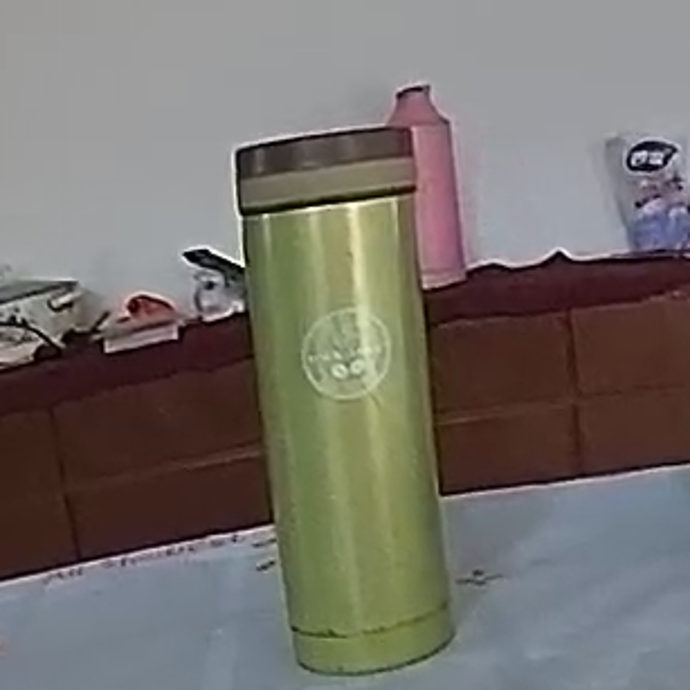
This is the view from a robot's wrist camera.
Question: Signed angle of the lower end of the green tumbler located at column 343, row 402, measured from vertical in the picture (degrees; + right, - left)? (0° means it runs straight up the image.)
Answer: 7

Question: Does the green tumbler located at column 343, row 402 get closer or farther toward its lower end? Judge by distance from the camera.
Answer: farther

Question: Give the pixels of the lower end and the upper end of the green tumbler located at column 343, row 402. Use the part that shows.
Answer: column 379, row 670 and column 317, row 134

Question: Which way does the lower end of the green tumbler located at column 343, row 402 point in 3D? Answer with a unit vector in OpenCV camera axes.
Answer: x=0.13, y=0.99, z=0.09

